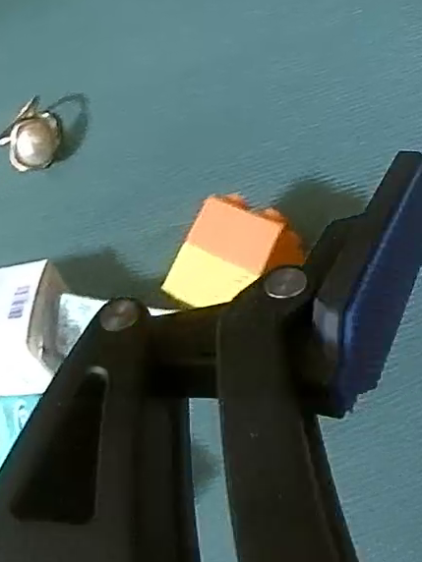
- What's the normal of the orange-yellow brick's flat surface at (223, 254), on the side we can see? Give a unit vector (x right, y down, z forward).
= (-0.40, -0.33, -0.85)
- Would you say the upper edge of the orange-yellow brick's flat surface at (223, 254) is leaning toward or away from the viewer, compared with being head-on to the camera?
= away from the viewer
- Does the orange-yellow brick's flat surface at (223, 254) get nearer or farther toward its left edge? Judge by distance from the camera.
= farther
